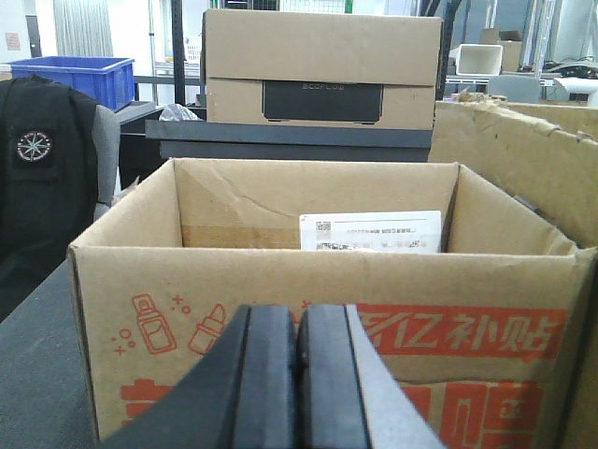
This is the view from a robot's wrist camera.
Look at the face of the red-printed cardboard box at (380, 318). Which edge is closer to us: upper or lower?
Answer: upper
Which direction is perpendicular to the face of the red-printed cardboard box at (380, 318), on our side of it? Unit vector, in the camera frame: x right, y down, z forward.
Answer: x=0.04, y=0.34, z=-0.94
